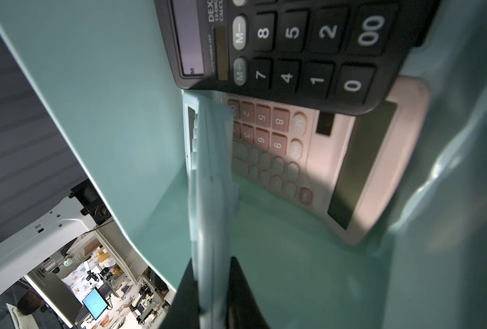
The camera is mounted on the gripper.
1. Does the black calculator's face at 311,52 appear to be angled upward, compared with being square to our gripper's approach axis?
No.
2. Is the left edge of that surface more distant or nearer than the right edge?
More distant.
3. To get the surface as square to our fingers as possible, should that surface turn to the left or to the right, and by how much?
Turn it 34 deg right.
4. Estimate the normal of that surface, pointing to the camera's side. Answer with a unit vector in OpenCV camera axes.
[-0.45, 0.54, -0.71]
